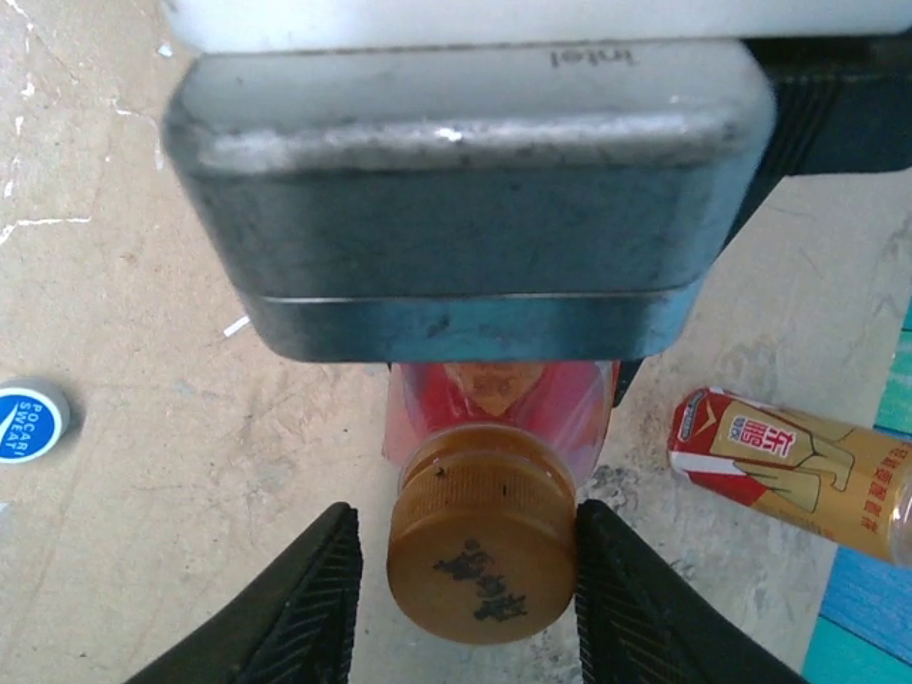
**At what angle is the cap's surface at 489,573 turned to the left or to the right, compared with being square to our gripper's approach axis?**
0°

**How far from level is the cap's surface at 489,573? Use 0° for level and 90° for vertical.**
30°

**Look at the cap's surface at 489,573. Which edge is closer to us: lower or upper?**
The upper edge

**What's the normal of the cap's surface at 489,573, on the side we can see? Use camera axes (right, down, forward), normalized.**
x=-0.02, y=0.34, z=-0.94

